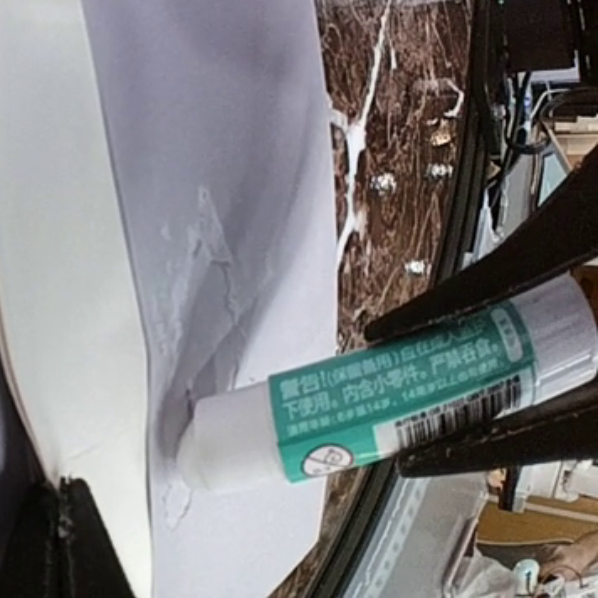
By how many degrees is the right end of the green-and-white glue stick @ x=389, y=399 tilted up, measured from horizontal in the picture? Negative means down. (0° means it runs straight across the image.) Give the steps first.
Ends: right x=593, y=315; left x=178, y=455
Result: 19
